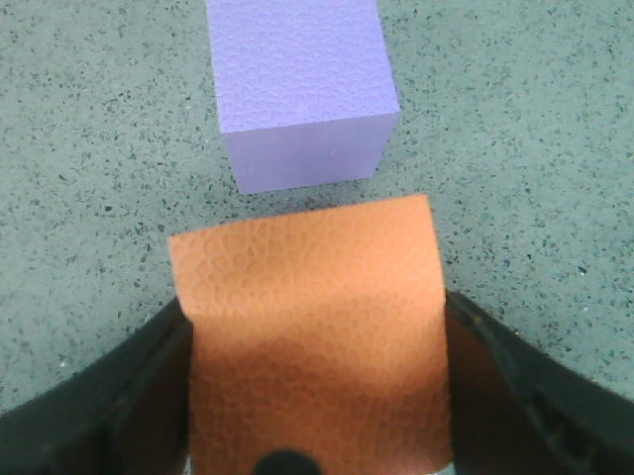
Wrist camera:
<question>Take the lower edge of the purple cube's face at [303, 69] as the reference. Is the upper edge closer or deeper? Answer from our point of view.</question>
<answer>deeper</answer>
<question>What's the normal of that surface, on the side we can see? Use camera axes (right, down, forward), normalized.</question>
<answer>[0.04, -0.27, -0.96]</answer>
